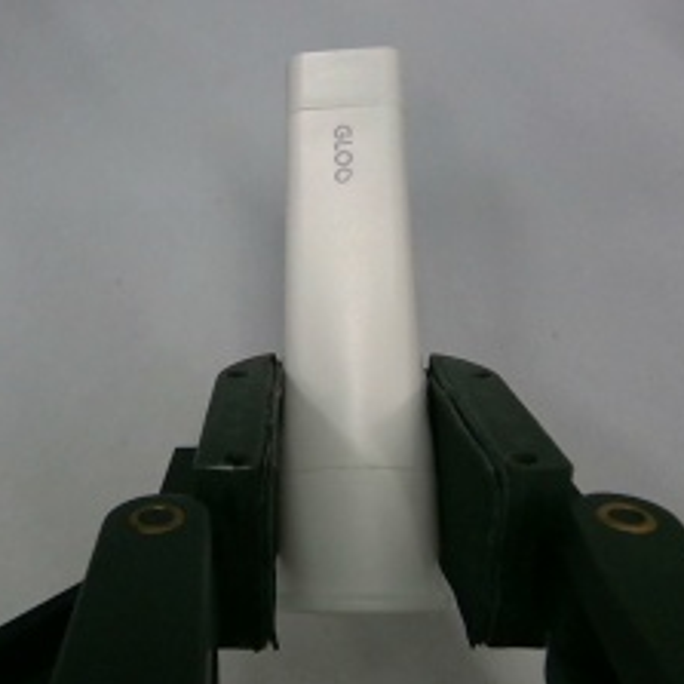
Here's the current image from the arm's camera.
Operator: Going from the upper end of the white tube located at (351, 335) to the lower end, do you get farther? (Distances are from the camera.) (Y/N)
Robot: N
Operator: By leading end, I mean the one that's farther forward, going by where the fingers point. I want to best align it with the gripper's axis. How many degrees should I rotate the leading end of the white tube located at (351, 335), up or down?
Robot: Turn it 54° down.
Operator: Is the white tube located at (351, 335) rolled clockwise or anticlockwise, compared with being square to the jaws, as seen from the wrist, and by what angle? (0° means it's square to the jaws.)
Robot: 0°.
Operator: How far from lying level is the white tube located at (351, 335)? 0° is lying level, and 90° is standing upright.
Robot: 3°.
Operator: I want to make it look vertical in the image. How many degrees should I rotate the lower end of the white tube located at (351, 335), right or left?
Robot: Turn it 2° left.
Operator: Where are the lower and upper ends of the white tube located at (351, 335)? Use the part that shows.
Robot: (359, 609) and (342, 51)
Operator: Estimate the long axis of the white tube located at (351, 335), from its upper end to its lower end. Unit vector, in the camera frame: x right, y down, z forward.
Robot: (0.03, 0.94, -0.35)
